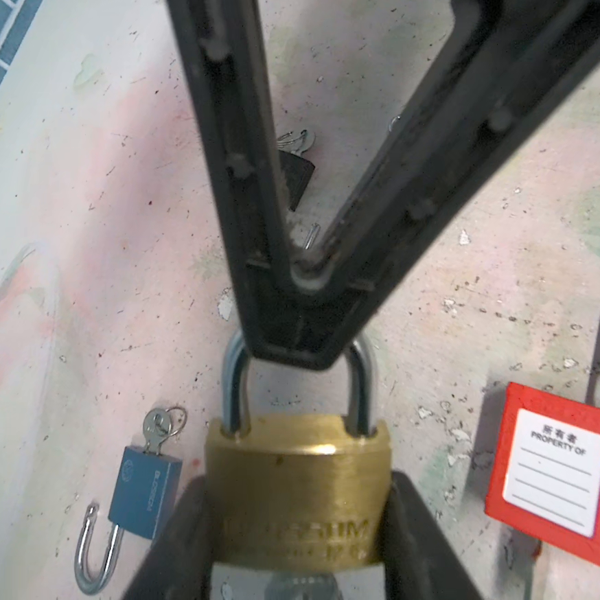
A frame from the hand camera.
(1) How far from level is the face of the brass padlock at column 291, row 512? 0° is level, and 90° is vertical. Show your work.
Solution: Normal (right, down, forward): x=-0.03, y=0.38, z=-0.93
Up: x=-0.45, y=-0.22, z=-0.86
Result: 43 degrees
